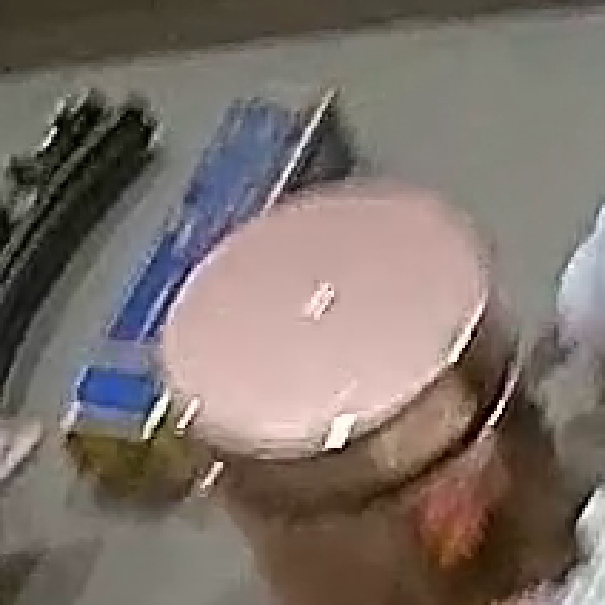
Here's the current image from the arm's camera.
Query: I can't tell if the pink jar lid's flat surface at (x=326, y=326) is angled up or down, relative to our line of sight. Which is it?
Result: up
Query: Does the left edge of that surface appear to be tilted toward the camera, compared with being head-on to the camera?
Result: no
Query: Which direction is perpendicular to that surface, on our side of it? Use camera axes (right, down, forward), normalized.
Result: (-0.34, -0.61, -0.71)
